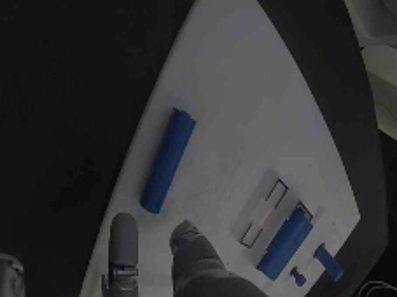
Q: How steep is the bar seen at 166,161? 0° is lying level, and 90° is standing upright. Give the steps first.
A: Ends: lower 147,211; upper 186,111
Axis, upper to lower (right, down, forward): [-0.47, 0.88, 0.10]
Up: [0.47, 0.33, -0.82]
Result: 0°
